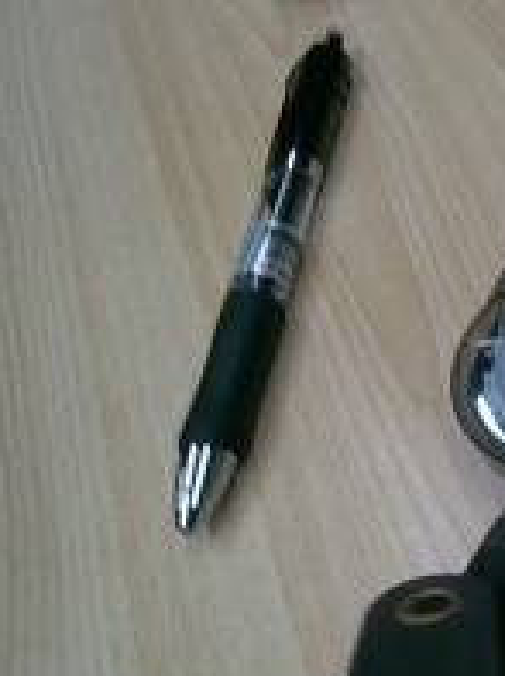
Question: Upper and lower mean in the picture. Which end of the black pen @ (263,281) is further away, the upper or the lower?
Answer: upper

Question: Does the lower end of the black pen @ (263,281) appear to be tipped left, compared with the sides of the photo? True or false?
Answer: true

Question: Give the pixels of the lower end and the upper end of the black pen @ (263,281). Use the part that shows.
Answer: (194,531) and (334,32)

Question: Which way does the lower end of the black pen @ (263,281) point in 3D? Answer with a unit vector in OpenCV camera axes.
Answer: x=-0.21, y=0.83, z=-0.51

